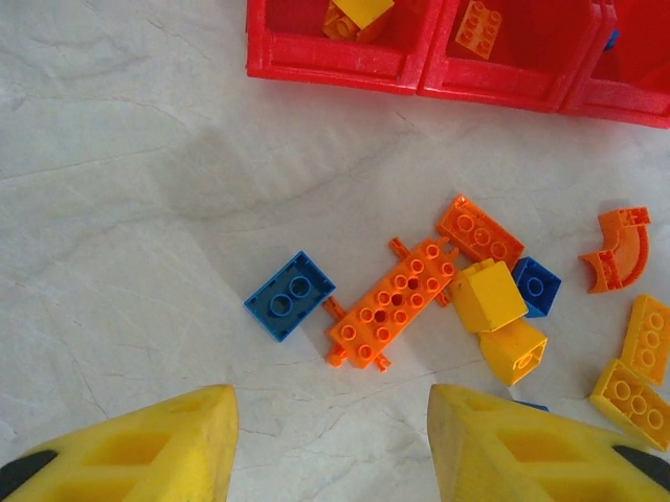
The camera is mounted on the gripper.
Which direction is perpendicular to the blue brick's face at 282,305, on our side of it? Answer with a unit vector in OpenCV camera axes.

[0.15, -0.27, -0.95]

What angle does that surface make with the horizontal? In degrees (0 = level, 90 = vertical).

7°

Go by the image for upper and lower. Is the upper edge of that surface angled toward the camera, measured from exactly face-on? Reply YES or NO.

NO

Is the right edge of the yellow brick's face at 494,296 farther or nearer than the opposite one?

Farther

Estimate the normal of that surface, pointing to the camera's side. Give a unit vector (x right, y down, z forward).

[0.24, -0.22, -0.94]

